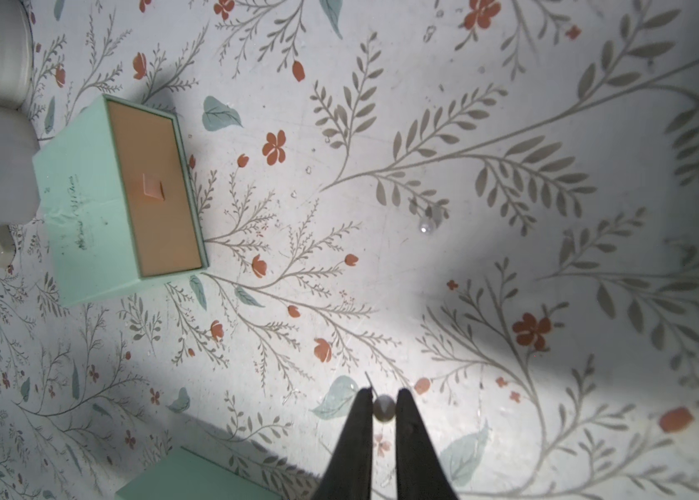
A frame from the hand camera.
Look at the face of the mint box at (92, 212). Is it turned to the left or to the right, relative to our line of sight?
To the left

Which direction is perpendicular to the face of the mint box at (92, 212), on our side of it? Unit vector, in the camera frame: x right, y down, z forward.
(-0.51, 0.09, -0.86)

